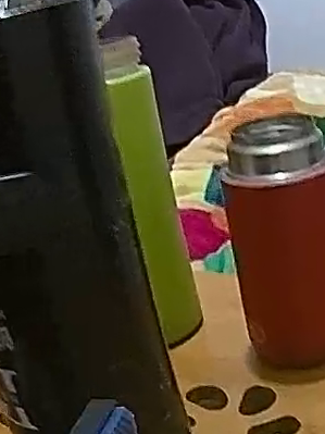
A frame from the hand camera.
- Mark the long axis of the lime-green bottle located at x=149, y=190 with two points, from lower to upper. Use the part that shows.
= x=188, y=342 and x=116, y=37
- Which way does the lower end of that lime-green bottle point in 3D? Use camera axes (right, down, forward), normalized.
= (0.22, 0.91, 0.34)
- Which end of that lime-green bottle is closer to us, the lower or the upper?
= Upper
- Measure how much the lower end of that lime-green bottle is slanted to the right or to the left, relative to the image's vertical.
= Right by 13°
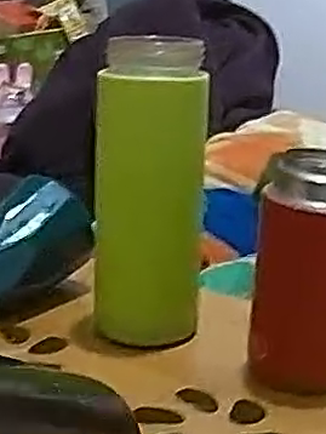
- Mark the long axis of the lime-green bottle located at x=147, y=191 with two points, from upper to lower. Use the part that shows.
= x=155, y=37 and x=141, y=347
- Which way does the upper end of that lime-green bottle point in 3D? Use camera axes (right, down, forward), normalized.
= (0.05, -0.95, -0.29)
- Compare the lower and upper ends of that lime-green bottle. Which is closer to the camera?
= Upper
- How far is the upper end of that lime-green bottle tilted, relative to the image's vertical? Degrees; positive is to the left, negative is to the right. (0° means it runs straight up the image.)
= -3
